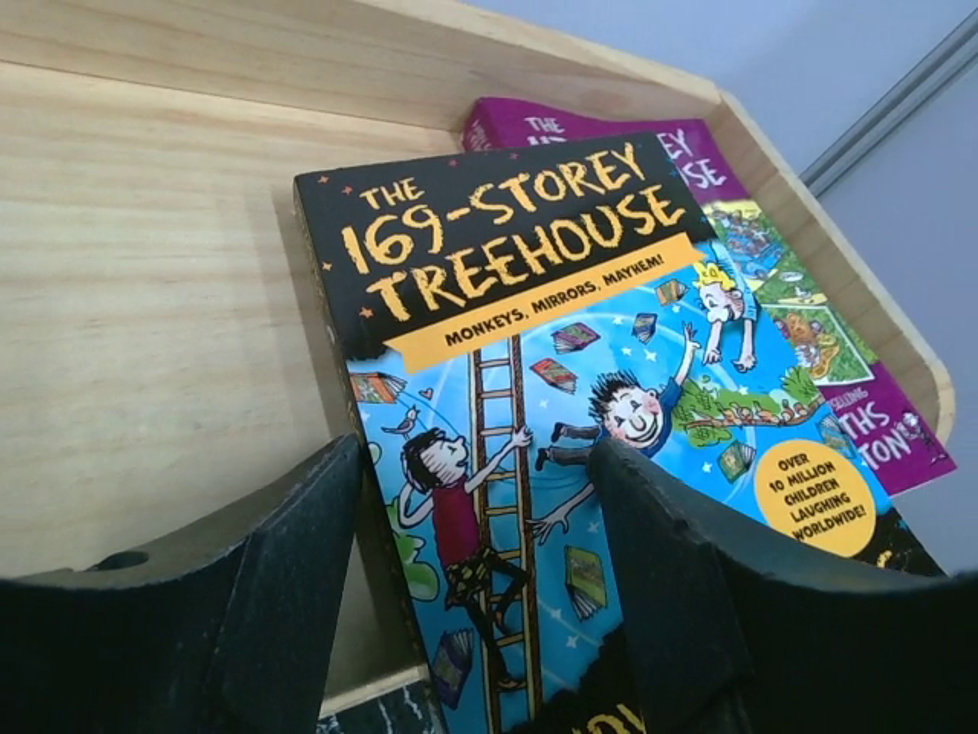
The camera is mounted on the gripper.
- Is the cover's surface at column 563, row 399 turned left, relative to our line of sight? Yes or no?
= No.
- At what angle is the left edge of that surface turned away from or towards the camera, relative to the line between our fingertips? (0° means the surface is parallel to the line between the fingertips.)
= Towards by 12°.
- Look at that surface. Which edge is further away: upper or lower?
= Upper.
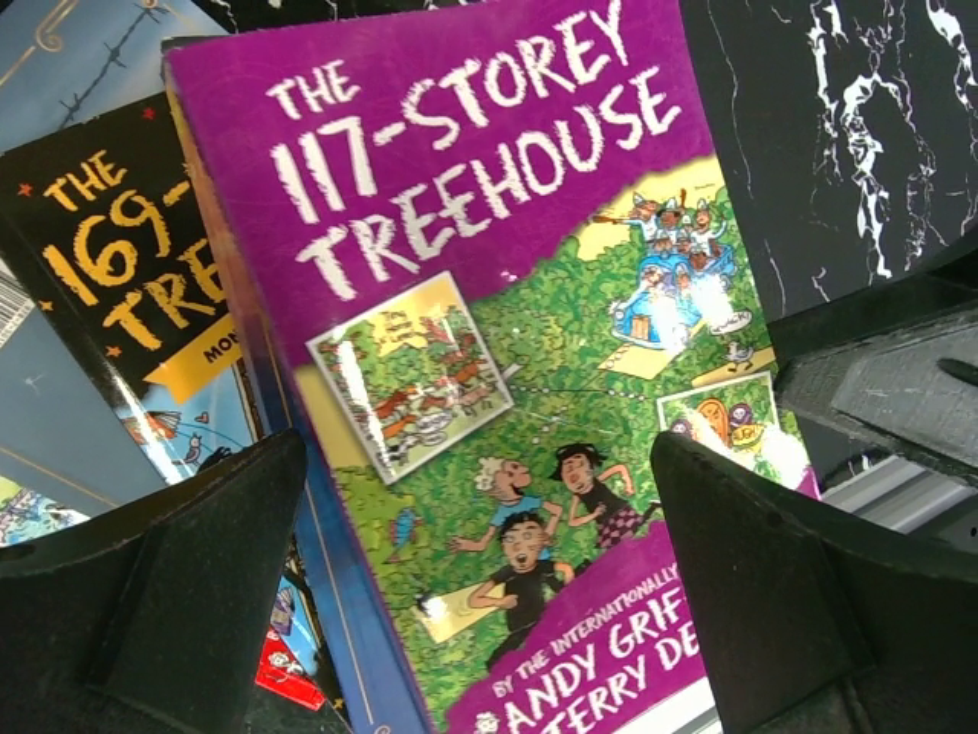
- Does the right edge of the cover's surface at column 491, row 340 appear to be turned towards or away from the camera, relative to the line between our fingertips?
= Away.
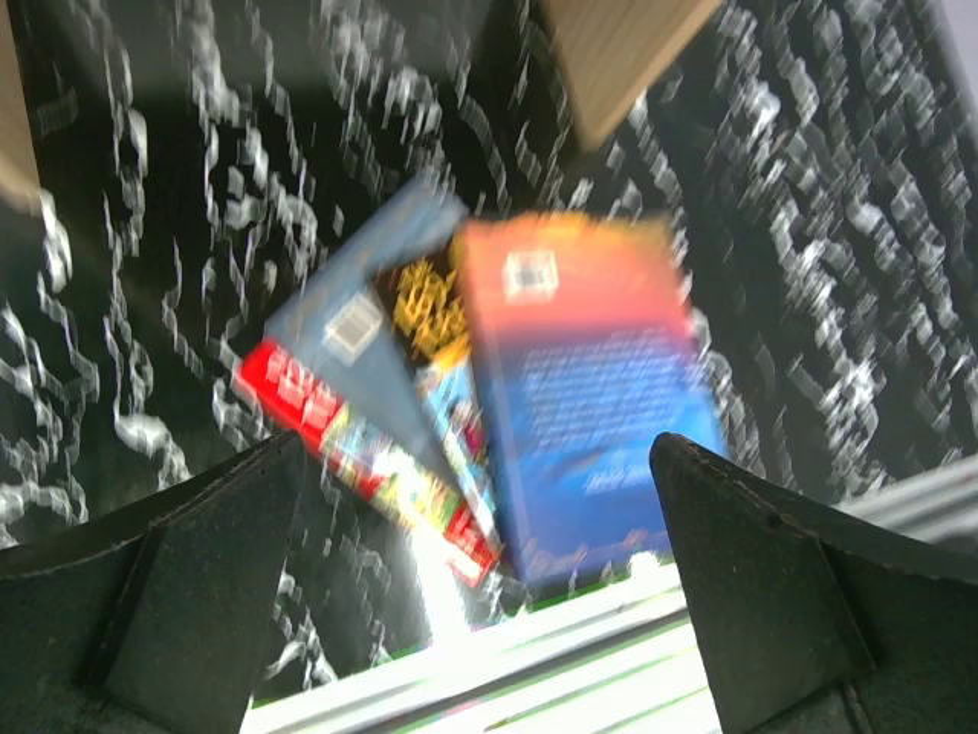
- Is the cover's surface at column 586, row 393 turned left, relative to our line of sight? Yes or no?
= No.
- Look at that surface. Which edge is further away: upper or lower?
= Upper.
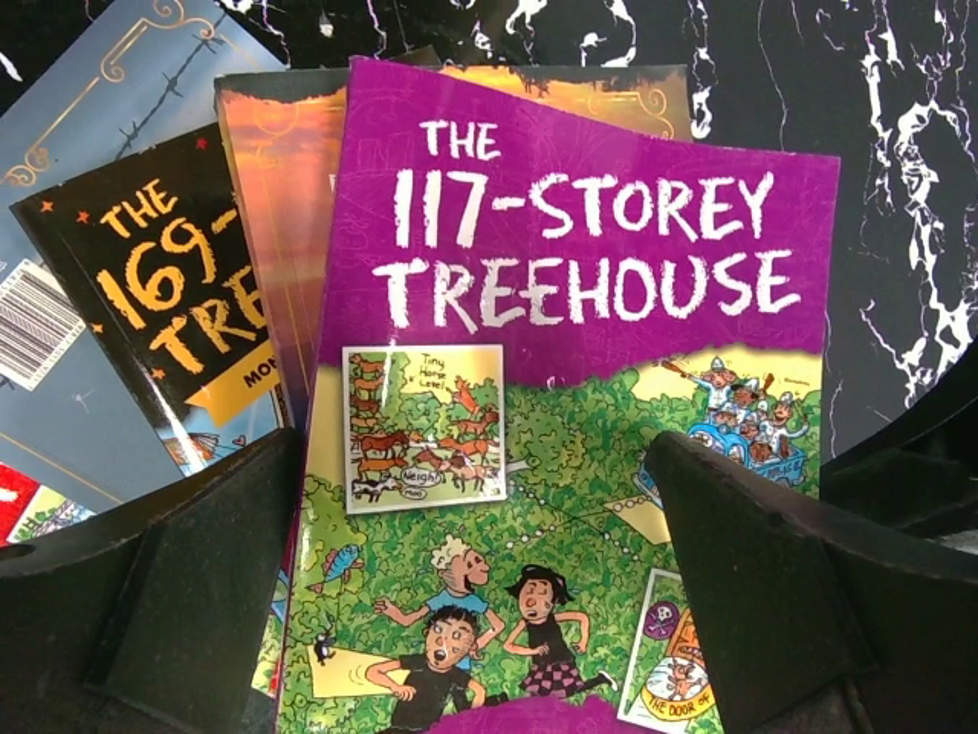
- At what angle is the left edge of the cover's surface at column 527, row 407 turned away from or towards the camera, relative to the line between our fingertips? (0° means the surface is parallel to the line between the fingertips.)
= Towards by 11°.
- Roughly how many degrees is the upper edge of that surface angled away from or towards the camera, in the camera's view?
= Towards by 4°.
